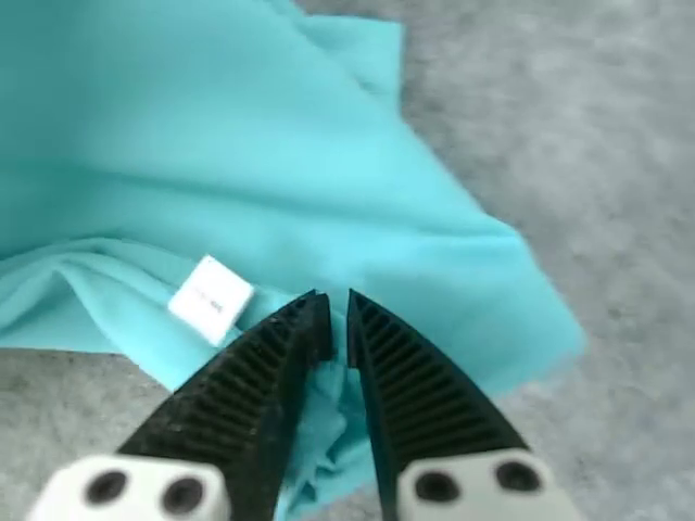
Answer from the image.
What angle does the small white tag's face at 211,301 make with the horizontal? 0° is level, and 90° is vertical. 27 deg
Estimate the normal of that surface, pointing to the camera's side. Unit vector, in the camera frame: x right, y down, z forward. x=0.04, y=-0.06, z=-1.00
